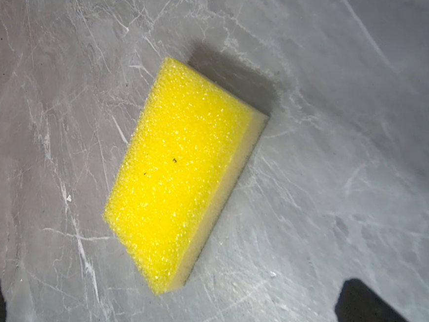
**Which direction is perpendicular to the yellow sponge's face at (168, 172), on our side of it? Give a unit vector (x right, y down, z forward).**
[-0.58, 0.00, -0.82]

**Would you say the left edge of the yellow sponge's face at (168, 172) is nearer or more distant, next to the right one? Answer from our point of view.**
more distant

